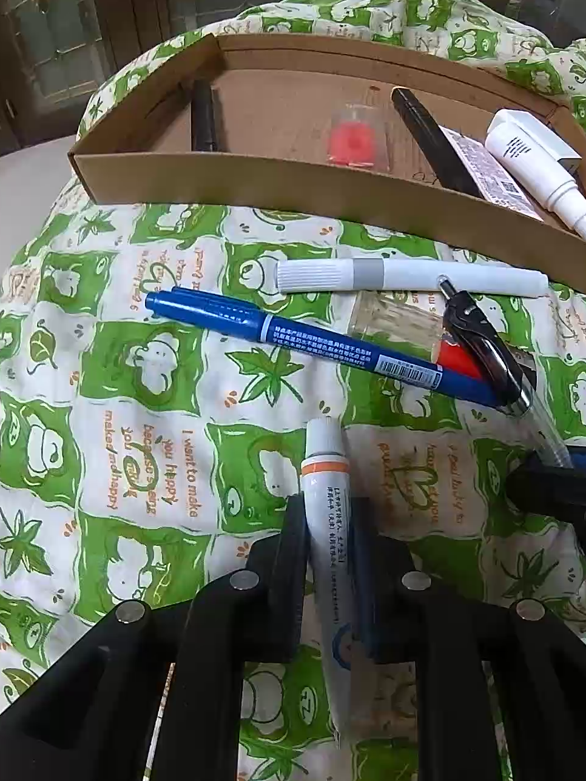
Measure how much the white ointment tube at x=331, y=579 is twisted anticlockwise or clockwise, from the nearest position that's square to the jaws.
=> Anticlockwise by 5°.
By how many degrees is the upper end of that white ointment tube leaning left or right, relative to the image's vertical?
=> Left by 4°.
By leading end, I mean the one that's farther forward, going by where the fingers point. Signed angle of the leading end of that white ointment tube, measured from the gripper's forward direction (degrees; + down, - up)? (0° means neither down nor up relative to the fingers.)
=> -59
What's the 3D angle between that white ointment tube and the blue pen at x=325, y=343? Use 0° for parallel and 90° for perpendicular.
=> 71°.
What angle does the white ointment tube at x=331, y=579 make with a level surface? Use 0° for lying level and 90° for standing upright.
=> 3°.
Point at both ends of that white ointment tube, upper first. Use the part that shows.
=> x=319, y=417 and x=344, y=737
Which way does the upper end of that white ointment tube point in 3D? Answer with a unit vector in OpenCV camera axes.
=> (-0.05, -0.95, 0.32)
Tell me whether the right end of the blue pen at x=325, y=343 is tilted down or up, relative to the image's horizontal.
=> Down.
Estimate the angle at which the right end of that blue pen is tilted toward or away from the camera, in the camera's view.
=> 0°.
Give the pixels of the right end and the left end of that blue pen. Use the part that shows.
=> x=502, y=402 and x=146, y=296
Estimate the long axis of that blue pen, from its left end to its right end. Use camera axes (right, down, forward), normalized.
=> (0.96, 0.28, -0.04)
